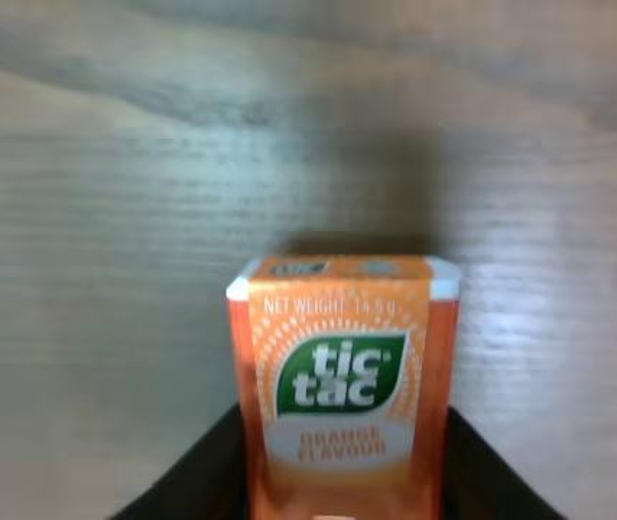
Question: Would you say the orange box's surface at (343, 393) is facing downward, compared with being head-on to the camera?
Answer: yes

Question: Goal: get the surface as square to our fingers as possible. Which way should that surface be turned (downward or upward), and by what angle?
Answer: turn it down by 14 degrees

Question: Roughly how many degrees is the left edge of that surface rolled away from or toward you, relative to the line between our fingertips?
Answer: toward by 3 degrees

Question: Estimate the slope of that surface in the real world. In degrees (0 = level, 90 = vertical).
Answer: 3 degrees

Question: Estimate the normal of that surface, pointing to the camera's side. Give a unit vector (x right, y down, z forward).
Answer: [-0.07, 0.21, -0.97]

